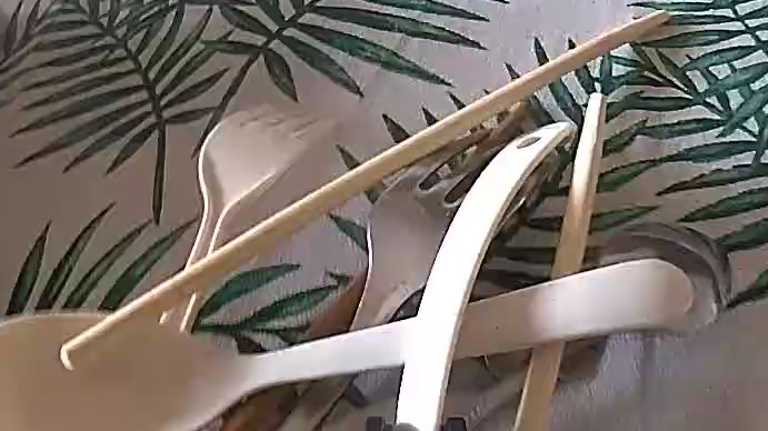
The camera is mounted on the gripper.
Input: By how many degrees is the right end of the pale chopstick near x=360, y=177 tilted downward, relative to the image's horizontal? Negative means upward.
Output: -30
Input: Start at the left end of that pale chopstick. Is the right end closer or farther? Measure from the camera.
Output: Farther.
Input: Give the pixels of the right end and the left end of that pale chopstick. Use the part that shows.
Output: x=668, y=11 and x=63, y=361
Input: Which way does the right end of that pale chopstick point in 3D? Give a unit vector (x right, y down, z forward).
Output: [0.79, -0.48, 0.38]
